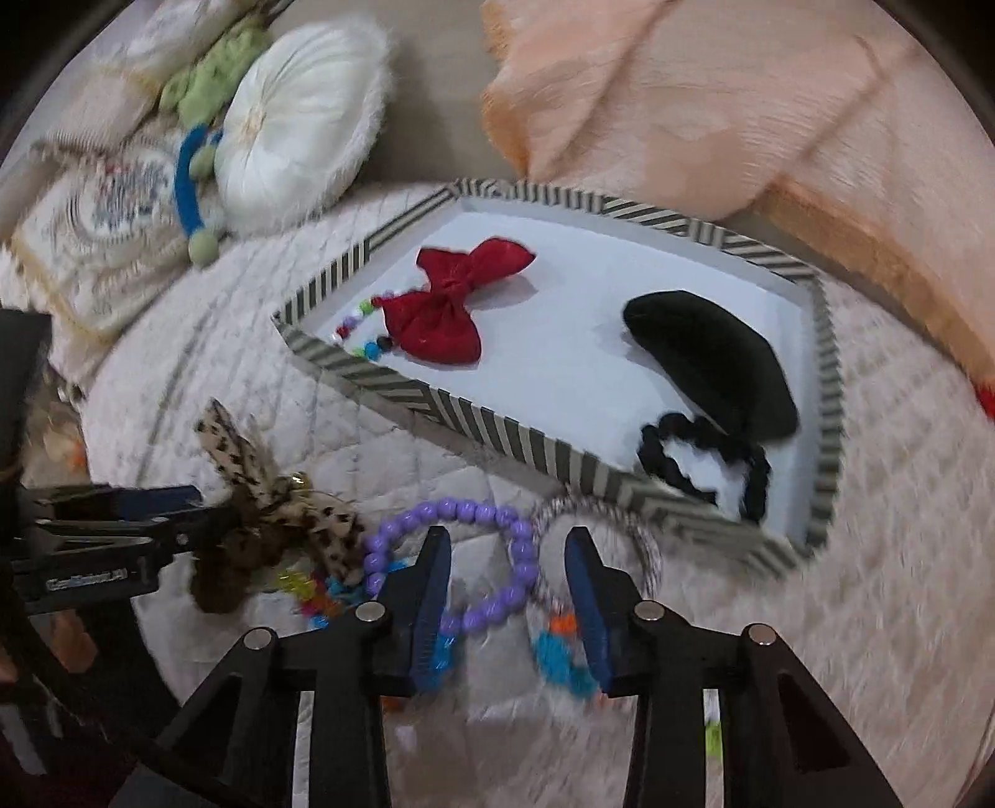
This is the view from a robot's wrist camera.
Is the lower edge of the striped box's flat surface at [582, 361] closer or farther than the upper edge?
Closer.
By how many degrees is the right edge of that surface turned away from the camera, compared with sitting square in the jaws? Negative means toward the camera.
-7
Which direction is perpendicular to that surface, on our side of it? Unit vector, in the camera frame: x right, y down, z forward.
(-0.13, -0.61, -0.78)
